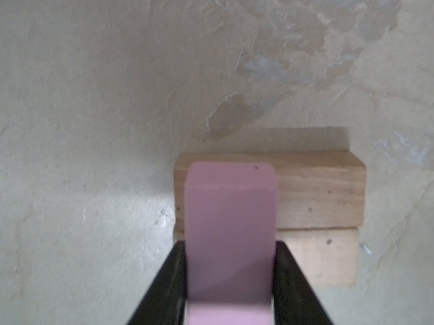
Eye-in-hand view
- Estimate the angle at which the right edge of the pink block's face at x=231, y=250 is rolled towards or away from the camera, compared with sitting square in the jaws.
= 0°
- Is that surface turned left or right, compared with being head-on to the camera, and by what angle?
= 0°
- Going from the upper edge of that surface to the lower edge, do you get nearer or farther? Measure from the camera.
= farther
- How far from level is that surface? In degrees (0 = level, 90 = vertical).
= 5°
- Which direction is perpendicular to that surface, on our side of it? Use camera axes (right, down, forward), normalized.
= x=-0.05, y=0.33, z=-0.94
